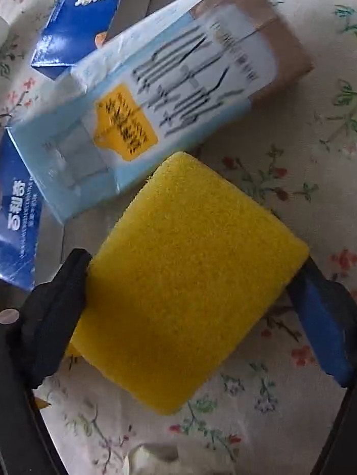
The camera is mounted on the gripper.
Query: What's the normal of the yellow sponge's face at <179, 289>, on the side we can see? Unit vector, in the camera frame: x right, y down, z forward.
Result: x=-0.14, y=-0.01, z=-0.99
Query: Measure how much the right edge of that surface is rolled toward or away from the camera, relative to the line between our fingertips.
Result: toward the camera by 6 degrees
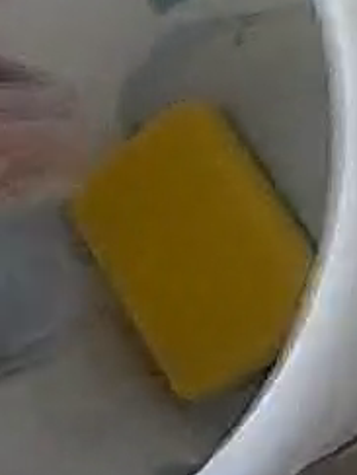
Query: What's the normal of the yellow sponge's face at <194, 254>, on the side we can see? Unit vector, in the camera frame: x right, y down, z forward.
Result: x=-0.32, y=-0.11, z=-0.94
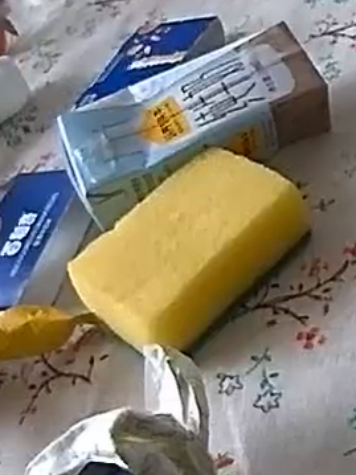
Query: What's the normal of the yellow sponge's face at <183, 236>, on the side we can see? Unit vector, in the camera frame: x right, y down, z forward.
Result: x=-0.38, y=-0.68, z=-0.62
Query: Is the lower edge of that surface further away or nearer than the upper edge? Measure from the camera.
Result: nearer
